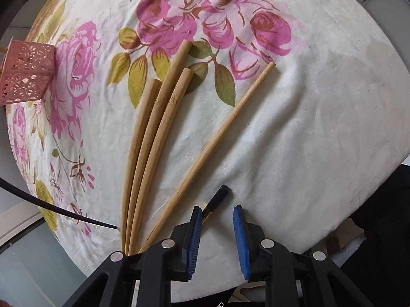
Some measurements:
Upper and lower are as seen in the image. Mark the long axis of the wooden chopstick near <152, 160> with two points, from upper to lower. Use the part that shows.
<189, 69> and <130, 255>
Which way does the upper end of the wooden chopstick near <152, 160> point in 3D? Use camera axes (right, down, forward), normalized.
[0.39, -0.89, -0.25]
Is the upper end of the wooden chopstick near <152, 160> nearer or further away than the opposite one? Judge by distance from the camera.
nearer
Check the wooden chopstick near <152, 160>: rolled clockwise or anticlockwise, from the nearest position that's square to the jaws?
clockwise
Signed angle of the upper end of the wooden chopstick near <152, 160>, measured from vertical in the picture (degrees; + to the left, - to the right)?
-18
